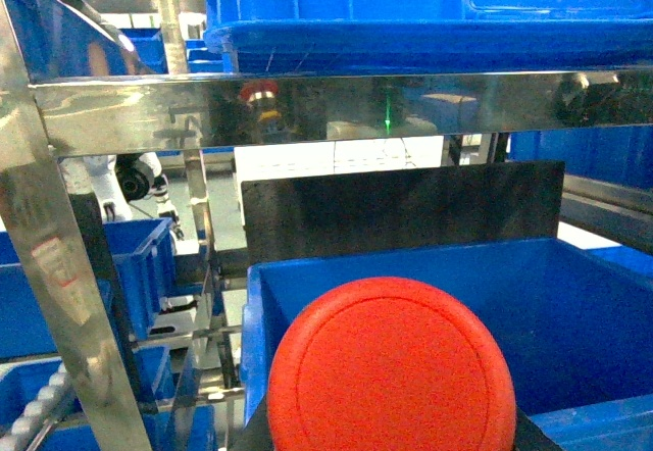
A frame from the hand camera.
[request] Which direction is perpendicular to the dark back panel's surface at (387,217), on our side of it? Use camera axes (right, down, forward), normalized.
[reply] (0.17, 0.22, -0.96)
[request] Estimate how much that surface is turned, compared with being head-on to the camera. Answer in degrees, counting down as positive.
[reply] 13
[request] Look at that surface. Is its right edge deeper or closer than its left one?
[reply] Deeper
